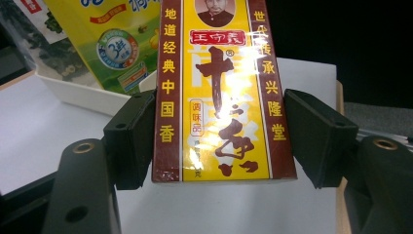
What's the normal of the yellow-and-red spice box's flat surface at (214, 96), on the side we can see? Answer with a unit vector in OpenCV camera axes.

[0.07, -0.30, -0.95]

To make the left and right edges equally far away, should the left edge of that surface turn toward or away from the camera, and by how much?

Turn it away from the camera by 7°.

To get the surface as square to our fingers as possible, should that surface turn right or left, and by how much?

Turn it left by 5°.

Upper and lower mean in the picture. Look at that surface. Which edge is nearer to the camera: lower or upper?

Lower.

